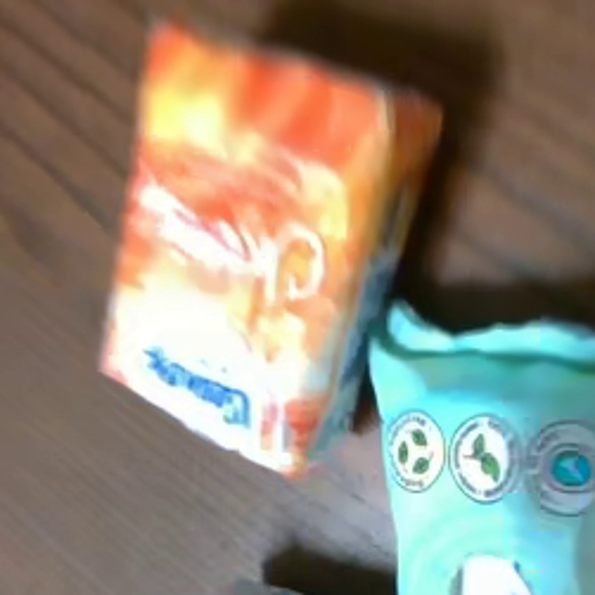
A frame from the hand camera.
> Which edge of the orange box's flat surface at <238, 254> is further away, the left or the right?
Left
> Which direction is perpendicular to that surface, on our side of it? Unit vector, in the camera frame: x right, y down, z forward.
[-0.59, 0.10, -0.80]
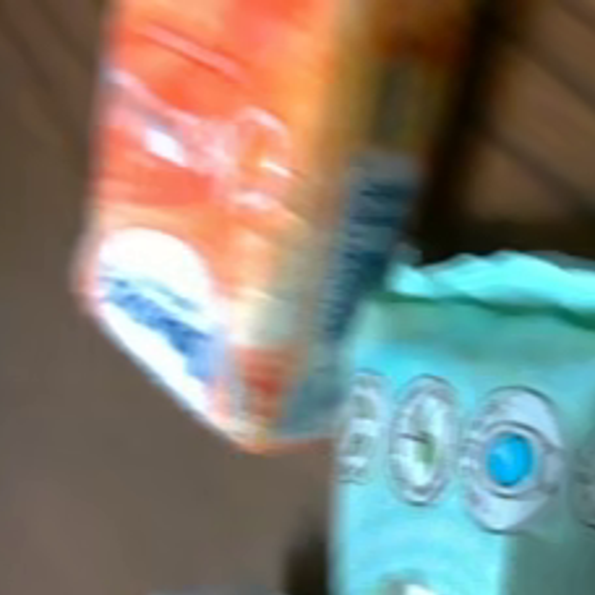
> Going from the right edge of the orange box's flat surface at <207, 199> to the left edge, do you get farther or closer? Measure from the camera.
Farther
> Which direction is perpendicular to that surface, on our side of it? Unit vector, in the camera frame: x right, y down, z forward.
[-0.75, 0.05, -0.66]
